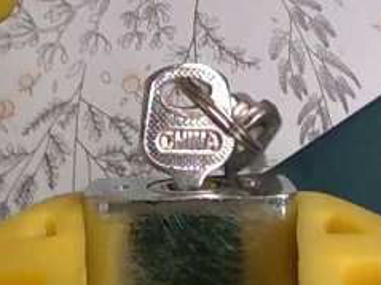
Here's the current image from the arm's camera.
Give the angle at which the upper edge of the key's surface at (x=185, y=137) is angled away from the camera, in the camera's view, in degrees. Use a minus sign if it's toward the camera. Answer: 6
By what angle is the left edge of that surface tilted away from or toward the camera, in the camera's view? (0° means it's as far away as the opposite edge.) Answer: Away from the camera by 3 deg.
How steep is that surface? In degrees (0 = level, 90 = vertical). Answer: 10 deg.
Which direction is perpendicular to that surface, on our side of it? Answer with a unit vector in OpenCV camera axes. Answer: x=-0.05, y=-0.10, z=-0.99
